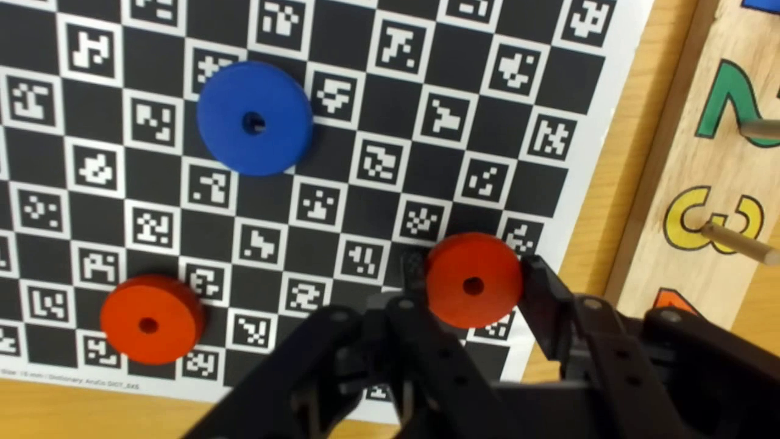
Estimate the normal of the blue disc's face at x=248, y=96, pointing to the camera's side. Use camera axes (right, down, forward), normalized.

x=0.03, y=0.32, z=-0.95

